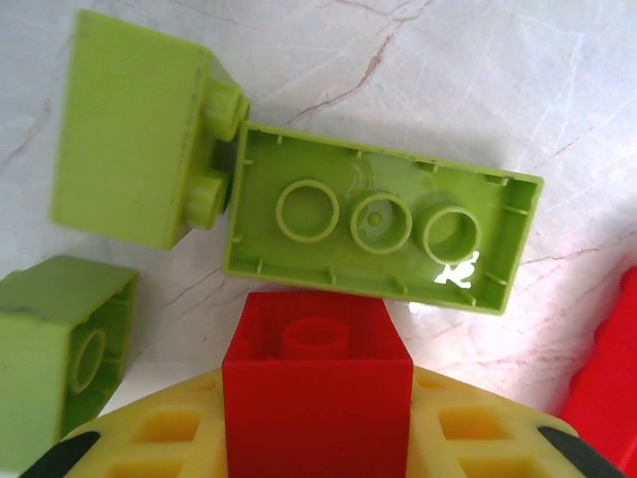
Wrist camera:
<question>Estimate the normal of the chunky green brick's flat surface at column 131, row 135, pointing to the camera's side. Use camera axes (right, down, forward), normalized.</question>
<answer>[0.08, 0.23, -0.97]</answer>
